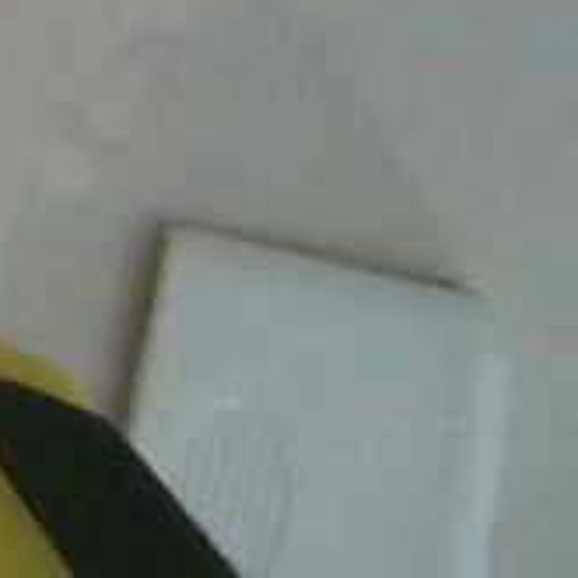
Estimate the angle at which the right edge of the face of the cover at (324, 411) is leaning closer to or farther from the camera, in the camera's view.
Farther from the camera by 28°.
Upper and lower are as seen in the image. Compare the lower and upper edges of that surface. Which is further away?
The lower edge.
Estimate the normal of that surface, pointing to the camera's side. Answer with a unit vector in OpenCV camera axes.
(0.45, 0.20, -0.87)
